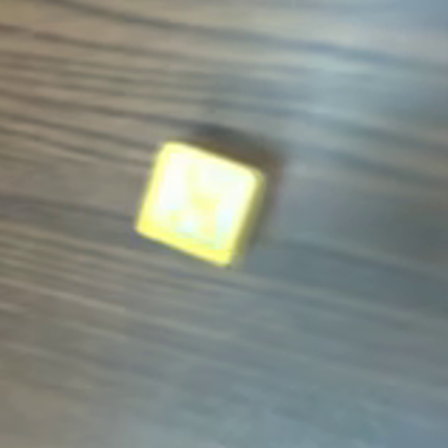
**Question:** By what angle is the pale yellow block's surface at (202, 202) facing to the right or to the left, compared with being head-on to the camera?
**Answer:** 16° left.

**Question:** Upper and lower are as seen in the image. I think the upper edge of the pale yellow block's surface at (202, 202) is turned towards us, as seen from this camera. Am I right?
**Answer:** Yep.

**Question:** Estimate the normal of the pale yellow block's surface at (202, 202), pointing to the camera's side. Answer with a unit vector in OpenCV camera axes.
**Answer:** x=-0.25, y=0.18, z=-0.95

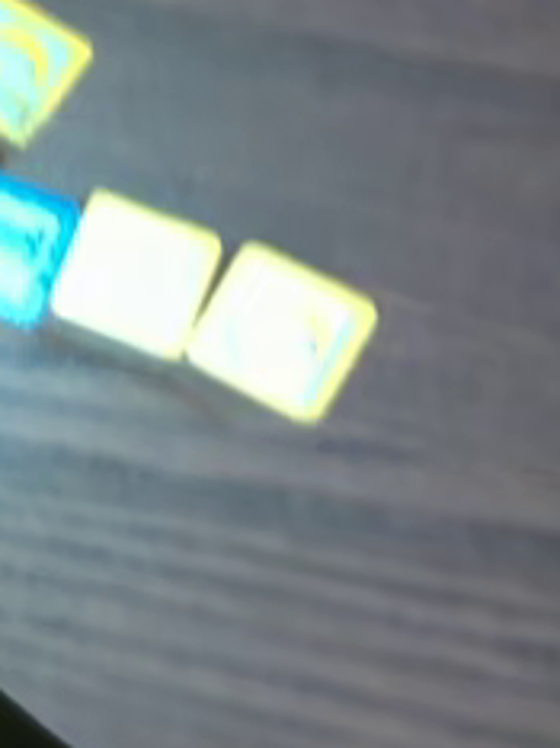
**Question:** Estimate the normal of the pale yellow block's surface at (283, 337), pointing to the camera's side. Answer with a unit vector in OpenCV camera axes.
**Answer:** x=0.42, y=0.01, z=-0.91

